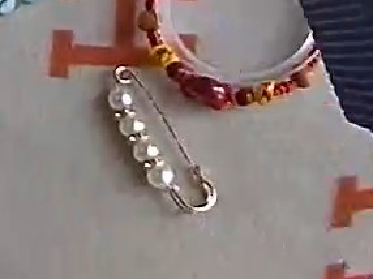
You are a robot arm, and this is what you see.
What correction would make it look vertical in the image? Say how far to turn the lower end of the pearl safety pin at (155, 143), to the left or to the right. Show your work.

Ends: lower (199, 216); upper (112, 69)
Result: turn it left by 31 deg

